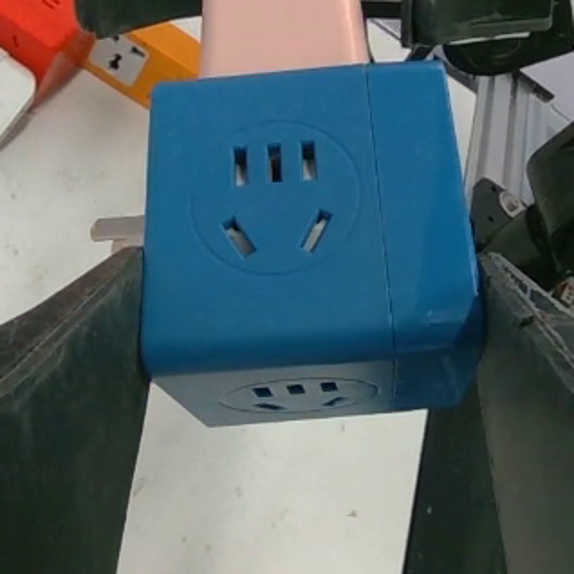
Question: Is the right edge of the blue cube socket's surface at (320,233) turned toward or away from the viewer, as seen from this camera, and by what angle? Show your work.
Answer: Normal (right, down, forward): (-0.13, -0.29, -0.95)
Result: 6 degrees toward

